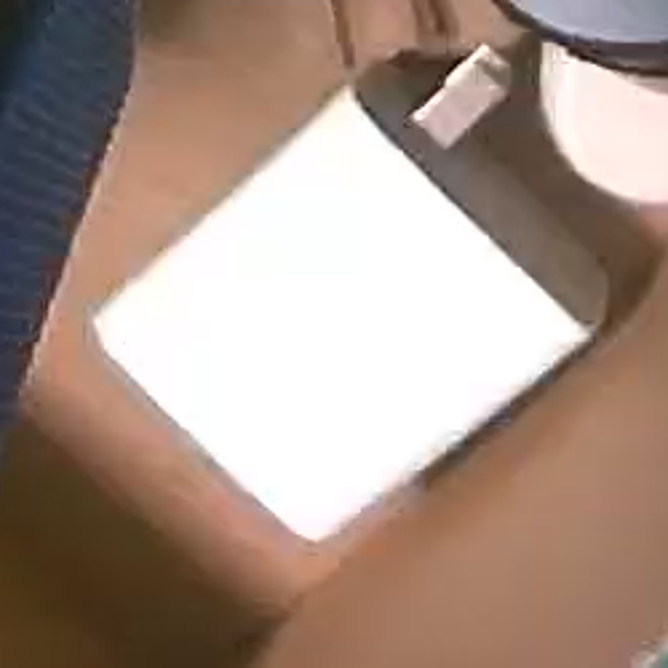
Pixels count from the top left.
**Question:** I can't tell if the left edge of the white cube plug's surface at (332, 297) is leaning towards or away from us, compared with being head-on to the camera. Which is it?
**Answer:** Away.

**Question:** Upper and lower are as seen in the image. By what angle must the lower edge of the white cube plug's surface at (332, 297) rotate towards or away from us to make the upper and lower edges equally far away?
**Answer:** Turn it 15° towards us.

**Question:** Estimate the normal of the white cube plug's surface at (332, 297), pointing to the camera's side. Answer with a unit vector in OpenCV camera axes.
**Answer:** (-0.31, 0.27, -0.91)

